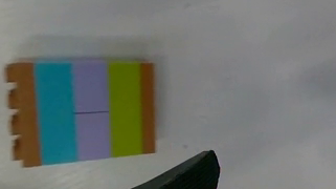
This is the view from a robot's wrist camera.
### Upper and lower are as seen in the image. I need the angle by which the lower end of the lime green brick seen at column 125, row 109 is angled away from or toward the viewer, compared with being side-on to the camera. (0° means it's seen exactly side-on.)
11° away from the viewer

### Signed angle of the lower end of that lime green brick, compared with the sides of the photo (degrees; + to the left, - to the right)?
-1

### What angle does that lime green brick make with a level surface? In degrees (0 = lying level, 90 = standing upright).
0°

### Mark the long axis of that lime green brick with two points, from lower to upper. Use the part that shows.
column 126, row 155 and column 125, row 62

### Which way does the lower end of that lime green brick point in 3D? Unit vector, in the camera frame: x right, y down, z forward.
x=-0.02, y=0.99, z=0.16

